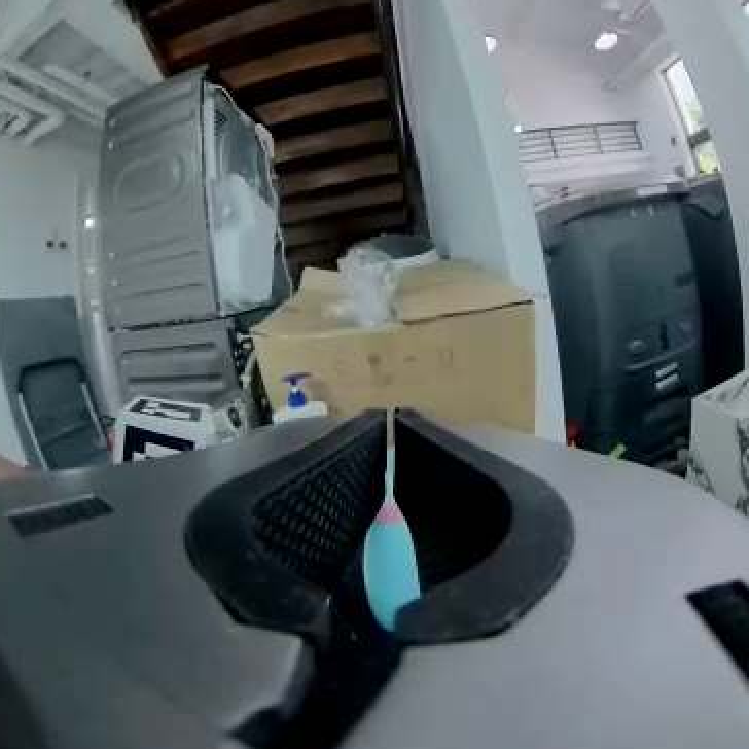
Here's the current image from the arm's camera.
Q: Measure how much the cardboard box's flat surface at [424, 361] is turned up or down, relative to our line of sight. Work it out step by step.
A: Normal (right, down, forward): (-0.13, 0.50, -0.86)
Result: 27° down.
